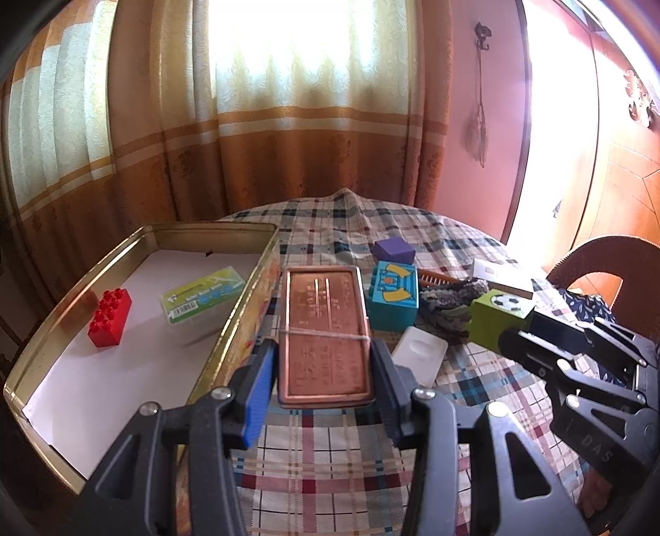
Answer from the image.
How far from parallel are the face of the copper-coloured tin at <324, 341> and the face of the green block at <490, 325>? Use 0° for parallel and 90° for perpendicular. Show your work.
Normal (right, down, forward): x=0.09, y=-0.62, z=-0.78
Other normal: x=-0.83, y=0.22, z=-0.52
Result: 79°
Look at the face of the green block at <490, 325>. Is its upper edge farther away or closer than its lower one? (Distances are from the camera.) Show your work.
Normal (right, down, forward): x=-0.83, y=0.22, z=-0.52
Result: Closer
